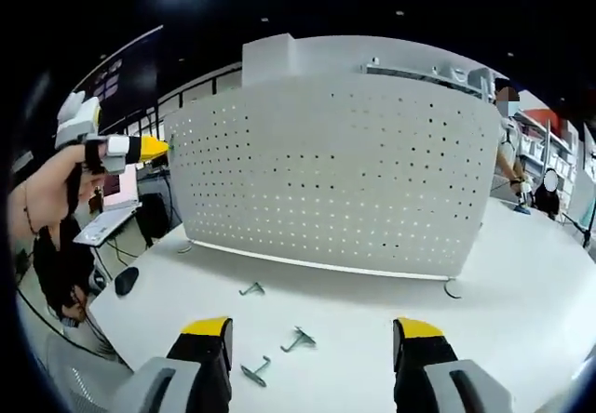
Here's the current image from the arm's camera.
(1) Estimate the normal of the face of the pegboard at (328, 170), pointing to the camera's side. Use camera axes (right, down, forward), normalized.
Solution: [-0.31, 0.38, -0.87]
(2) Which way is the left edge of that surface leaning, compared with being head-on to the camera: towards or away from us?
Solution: Away.
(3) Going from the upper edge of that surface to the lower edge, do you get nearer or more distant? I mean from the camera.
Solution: More distant.
